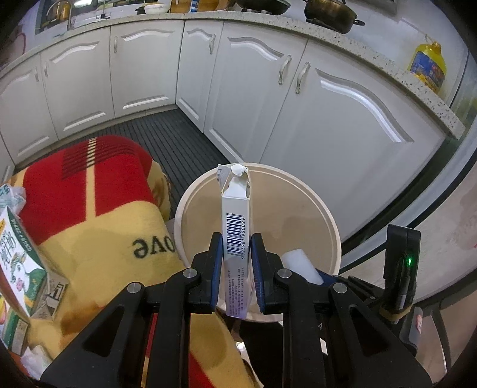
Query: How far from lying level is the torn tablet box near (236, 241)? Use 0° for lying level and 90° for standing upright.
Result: 42°
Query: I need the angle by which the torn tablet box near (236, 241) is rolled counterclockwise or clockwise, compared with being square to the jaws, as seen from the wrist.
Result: 2° counterclockwise
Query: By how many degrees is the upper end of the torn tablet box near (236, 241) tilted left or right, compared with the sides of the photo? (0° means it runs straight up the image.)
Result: 1° left
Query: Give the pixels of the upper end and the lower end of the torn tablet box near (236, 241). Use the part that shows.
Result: (235, 163) and (238, 318)
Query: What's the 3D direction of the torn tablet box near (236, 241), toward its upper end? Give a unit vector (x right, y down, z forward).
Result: x=-0.02, y=-1.00, z=-0.06
